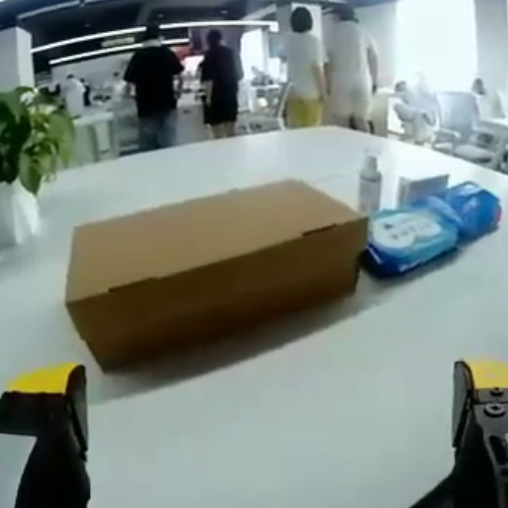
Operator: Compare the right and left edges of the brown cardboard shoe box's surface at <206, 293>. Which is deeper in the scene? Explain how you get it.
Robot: Normal (right, down, forward): [0.41, 0.49, -0.77]
Result: The right edge
